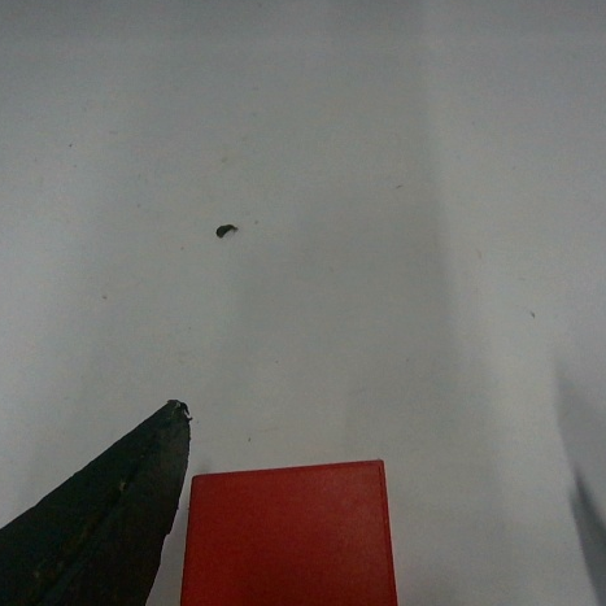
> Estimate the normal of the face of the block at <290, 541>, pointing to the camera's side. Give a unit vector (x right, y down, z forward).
[-0.17, -0.49, -0.85]
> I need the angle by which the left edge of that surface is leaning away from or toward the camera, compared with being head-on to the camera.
Away by 11°
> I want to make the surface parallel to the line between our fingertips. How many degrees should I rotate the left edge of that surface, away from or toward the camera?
Turn it toward the camera by 5°
